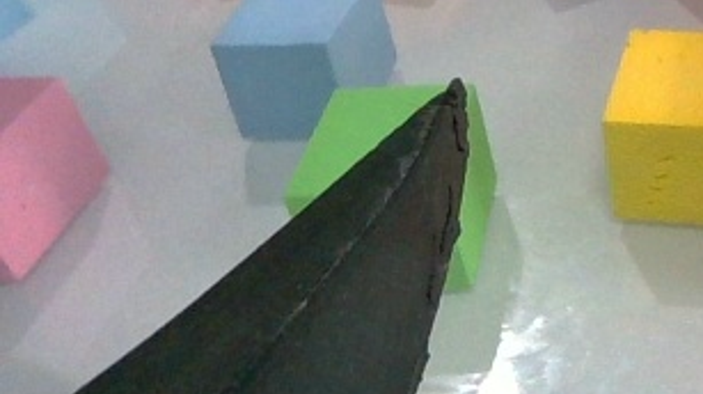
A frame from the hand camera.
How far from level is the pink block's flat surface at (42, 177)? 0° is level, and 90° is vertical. 89 degrees.
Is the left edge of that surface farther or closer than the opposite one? Closer.
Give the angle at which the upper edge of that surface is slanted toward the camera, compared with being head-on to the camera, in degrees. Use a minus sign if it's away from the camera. 7
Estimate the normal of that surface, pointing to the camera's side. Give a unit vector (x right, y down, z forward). x=0.92, y=0.05, z=-0.38
